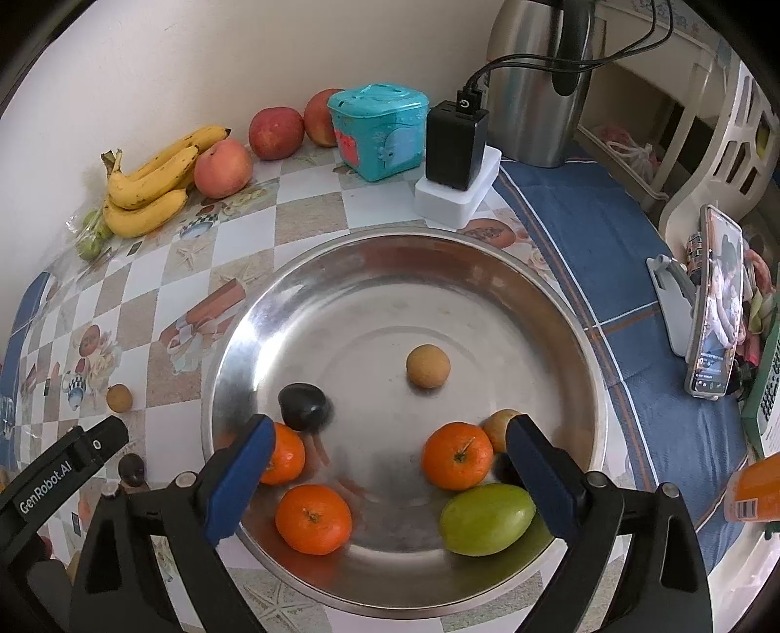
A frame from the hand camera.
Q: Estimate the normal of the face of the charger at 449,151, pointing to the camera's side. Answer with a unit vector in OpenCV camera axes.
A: (-0.45, 0.80, -0.40)
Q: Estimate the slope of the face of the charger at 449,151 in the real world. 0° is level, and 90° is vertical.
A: 89 degrees.
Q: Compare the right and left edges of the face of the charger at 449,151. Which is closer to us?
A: Right.
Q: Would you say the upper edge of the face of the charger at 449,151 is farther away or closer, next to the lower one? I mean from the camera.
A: Closer.
